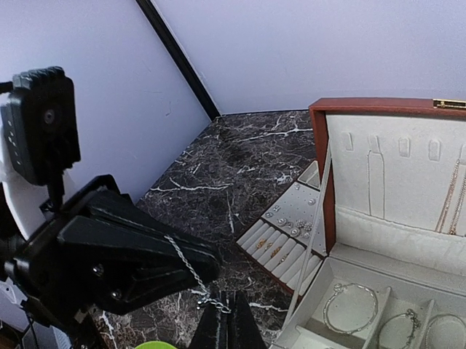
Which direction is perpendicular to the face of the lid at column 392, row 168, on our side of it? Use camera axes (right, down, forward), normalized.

x=-0.66, y=0.51, z=-0.55

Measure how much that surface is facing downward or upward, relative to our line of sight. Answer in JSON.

{"direction": "down", "degrees": 30}

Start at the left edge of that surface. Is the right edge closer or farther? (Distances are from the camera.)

Closer.

